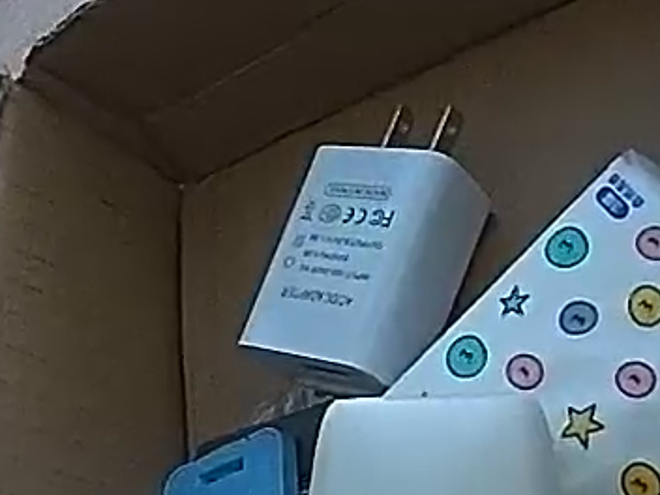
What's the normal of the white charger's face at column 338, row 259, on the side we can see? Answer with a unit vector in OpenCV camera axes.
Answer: [-0.54, -0.44, -0.72]
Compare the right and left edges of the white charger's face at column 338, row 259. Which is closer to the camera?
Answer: Right
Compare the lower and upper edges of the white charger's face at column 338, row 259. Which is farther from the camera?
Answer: Upper
